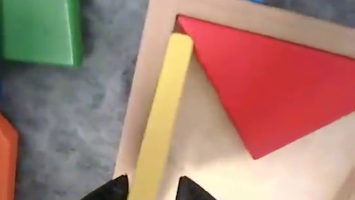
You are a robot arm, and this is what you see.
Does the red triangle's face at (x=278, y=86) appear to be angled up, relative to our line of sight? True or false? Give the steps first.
Normal (right, down, forward): [0.02, 0.31, -0.95]
Result: false
